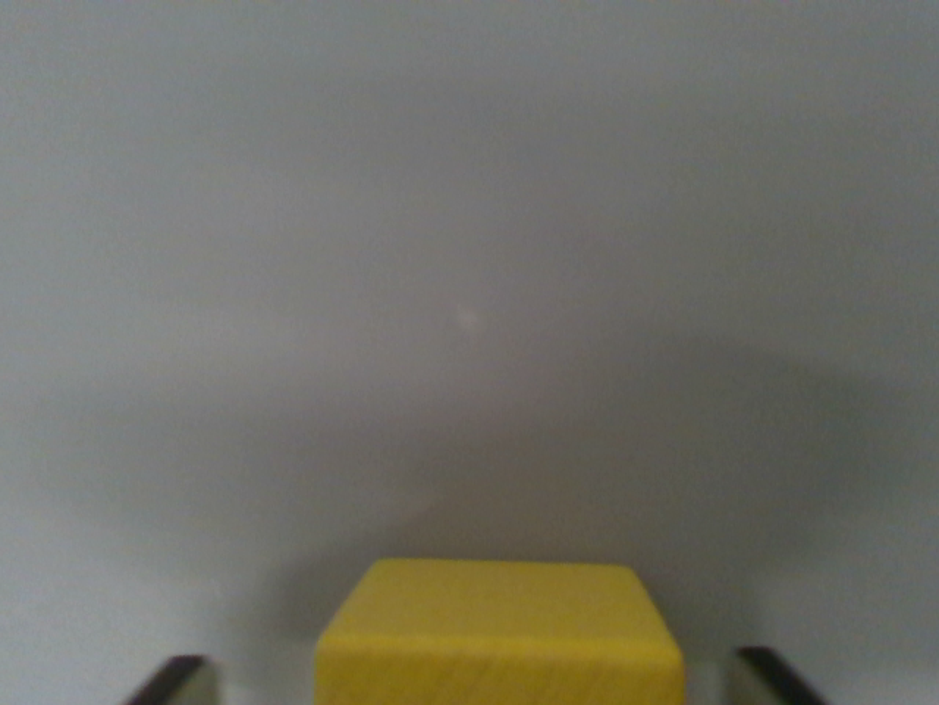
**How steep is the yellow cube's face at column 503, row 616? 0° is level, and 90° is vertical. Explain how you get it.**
Normal (right, down, forward): x=0.05, y=-1.00, z=-0.03
Up: x=-0.04, y=-0.01, z=-1.00
Result: 88 degrees

